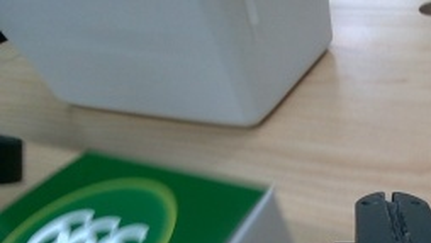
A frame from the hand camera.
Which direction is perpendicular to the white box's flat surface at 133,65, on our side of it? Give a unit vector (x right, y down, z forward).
(-0.55, 0.59, -0.60)
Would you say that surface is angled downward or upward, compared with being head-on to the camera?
down
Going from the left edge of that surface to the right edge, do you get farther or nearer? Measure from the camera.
nearer
